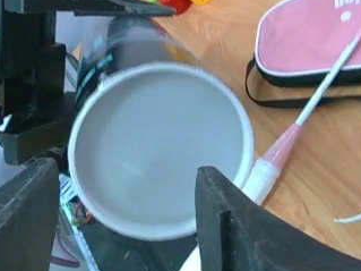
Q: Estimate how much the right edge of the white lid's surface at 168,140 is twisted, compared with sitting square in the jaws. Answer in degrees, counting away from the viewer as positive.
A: -6
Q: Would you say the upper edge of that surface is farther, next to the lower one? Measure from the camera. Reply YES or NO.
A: NO
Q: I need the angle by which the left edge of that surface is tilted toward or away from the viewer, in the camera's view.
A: away from the viewer by 4°
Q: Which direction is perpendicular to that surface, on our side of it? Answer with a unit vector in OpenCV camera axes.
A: (-0.04, 0.30, -0.95)
